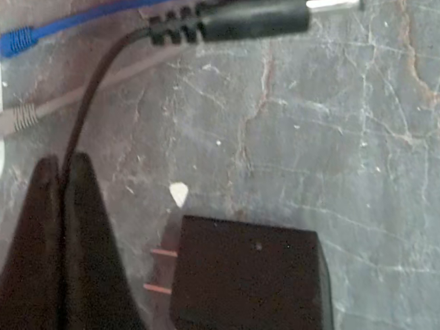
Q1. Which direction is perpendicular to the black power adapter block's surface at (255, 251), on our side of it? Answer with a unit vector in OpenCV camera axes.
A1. x=0.03, y=-0.70, z=-0.71

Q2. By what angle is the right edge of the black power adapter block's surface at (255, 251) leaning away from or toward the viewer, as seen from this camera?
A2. 5° away

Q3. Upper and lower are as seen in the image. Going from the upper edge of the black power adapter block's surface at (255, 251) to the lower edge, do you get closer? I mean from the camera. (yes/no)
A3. Yes

